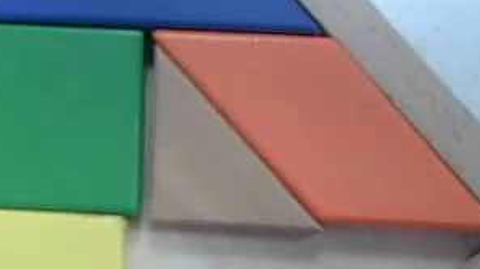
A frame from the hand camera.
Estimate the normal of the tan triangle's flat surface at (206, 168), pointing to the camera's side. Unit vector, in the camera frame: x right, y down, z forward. (0.10, -0.10, -0.99)
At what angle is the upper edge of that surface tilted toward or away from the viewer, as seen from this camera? 3 deg away
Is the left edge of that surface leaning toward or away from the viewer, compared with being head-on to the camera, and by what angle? 3 deg toward
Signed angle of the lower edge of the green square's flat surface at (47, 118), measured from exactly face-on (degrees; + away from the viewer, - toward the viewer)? -7
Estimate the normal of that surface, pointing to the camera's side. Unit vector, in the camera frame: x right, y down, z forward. (0.08, -0.11, -0.99)
